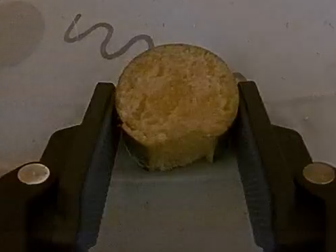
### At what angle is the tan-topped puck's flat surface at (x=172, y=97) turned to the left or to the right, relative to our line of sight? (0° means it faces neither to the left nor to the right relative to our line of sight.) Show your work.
Normal (right, down, forward): (-0.05, -0.33, -0.94)
Result: left by 3 deg

